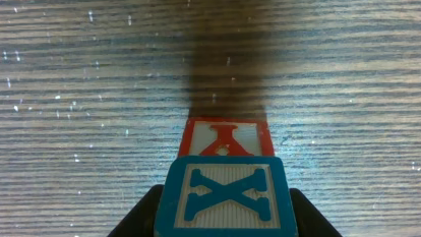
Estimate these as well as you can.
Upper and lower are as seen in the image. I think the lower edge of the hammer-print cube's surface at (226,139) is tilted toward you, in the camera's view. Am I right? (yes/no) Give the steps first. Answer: Normal (right, down, forward): (0.02, -0.90, -0.44)
Result: Yes.
